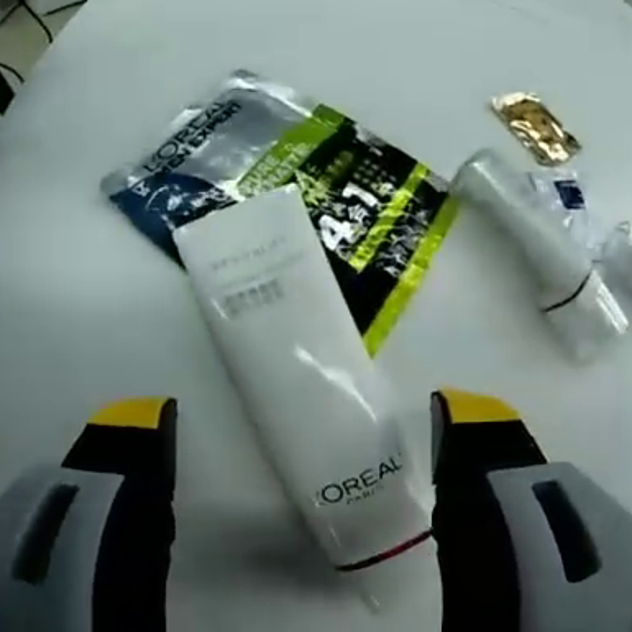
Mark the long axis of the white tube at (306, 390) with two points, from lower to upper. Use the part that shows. (396, 561) and (227, 208)
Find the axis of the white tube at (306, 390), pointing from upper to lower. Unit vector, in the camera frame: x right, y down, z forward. [0.43, 0.88, -0.23]
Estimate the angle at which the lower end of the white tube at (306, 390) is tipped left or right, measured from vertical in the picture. 26 degrees right.
